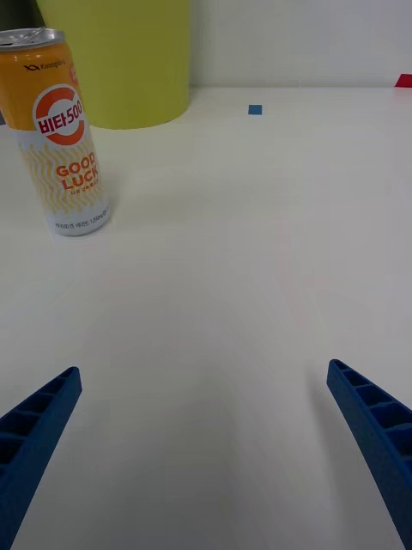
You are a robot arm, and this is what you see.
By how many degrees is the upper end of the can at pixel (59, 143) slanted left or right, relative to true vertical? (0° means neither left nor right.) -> 2° right
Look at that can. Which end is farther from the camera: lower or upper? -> The lower end
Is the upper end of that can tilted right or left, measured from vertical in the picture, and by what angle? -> 16° left
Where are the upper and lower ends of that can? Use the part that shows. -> (25, 28) and (85, 233)
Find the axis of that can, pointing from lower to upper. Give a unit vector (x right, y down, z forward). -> (0.02, -0.71, -0.70)
